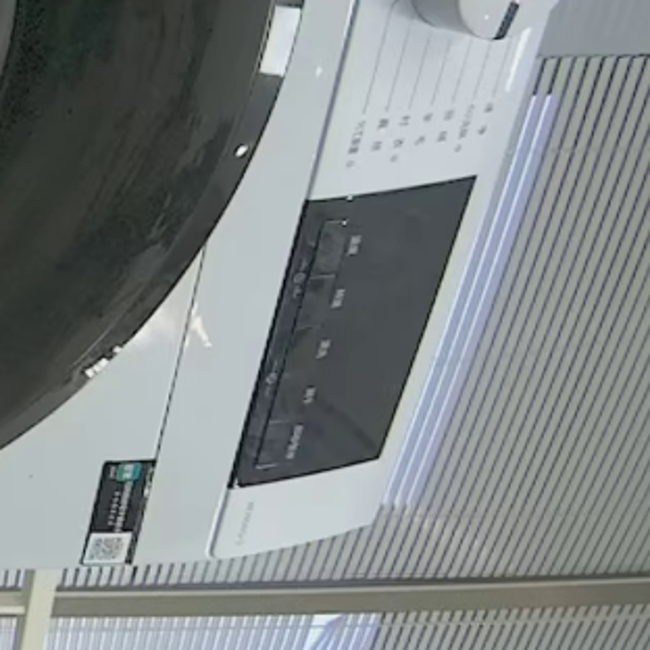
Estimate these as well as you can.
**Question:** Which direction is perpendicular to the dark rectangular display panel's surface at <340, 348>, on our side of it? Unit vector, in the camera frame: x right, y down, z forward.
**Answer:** (0.57, 0.55, -0.61)

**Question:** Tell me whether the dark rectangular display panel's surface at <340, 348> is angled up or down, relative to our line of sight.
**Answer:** down

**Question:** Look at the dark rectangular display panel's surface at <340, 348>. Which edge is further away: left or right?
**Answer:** right

